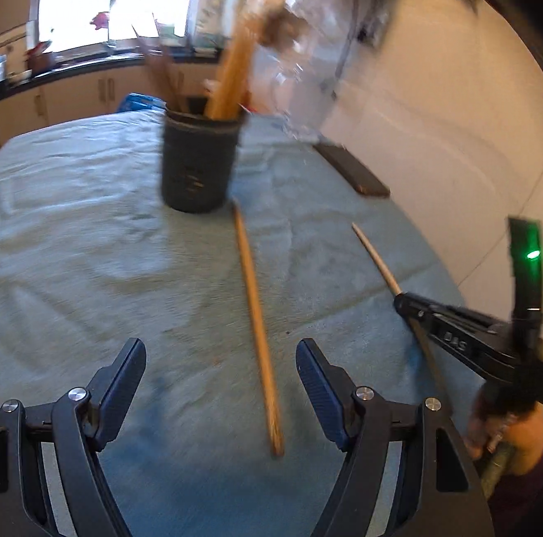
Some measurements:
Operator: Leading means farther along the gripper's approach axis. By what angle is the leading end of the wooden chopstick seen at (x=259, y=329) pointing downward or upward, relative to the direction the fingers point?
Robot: 37 degrees up
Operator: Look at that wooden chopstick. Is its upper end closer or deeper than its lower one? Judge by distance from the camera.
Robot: Deeper
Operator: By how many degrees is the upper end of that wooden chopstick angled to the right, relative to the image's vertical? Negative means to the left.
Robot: -10
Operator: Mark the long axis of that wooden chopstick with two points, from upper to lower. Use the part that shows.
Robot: (x=234, y=200) and (x=279, y=456)
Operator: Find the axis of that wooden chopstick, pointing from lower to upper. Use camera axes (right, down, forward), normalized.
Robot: (-0.21, -0.78, 0.59)
